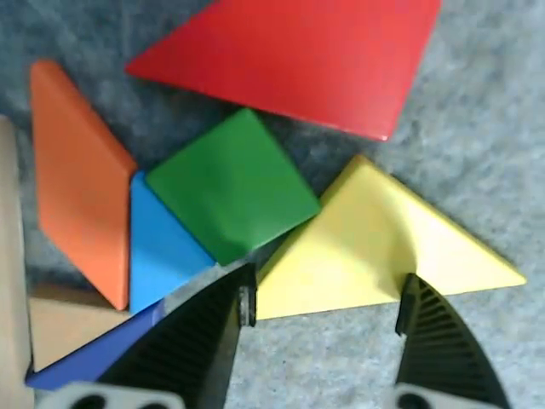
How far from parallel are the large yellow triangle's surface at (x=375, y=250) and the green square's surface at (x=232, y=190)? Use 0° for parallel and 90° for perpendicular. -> 2 degrees
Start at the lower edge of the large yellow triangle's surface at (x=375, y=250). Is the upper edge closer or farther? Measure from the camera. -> Closer
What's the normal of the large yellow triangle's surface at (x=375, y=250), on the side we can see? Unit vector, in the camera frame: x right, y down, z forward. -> [-0.02, 0.41, -0.91]
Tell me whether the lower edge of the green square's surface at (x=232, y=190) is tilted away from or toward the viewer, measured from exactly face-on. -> Away from the viewer
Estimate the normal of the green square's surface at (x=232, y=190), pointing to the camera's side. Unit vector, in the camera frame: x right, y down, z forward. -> [-0.05, 0.40, -0.92]
